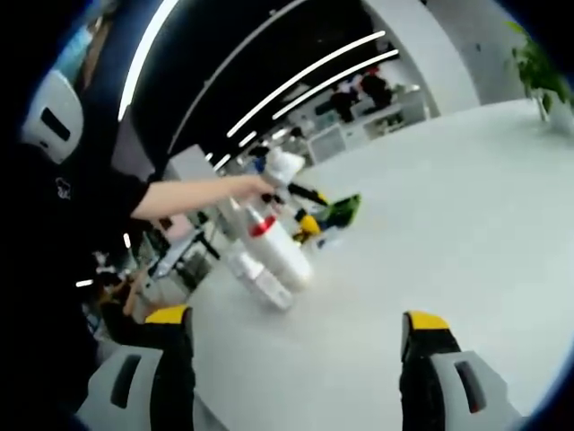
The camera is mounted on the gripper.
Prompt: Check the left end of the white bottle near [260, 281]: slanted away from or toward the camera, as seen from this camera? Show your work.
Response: Ends: left [232, 255]; right [290, 307]
Axis, right to left (right, down, forward): x=-0.69, y=-0.72, z=-0.11
Result: toward the camera

